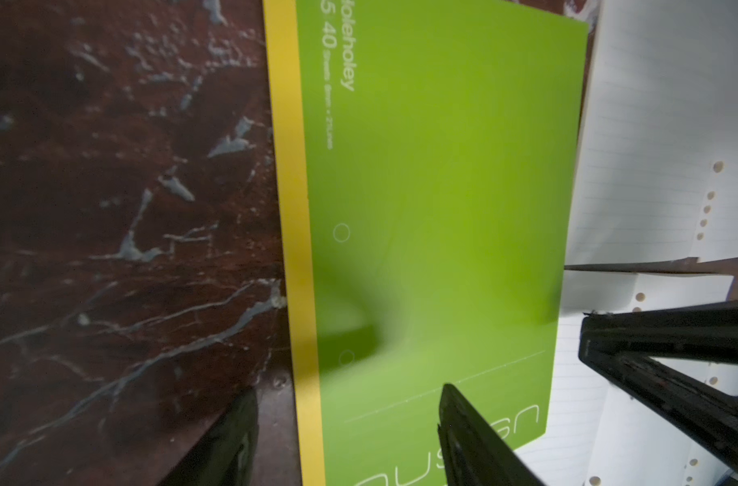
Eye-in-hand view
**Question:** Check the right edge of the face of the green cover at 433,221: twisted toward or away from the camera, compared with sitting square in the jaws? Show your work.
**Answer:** Normal (right, down, forward): [0.42, 0.16, -0.89]
Line between the fingertips: [1.00, 0.00, 0.08]
Result: Away.

